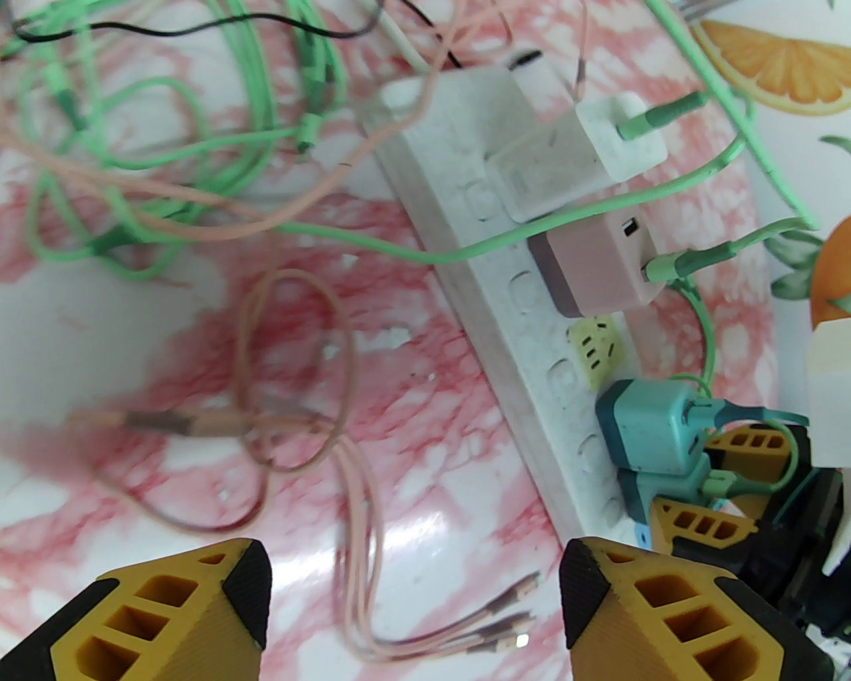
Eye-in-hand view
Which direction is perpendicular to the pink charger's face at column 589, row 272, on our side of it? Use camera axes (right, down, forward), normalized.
[-0.73, 0.50, -0.46]
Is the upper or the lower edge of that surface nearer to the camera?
upper
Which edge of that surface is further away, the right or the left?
left
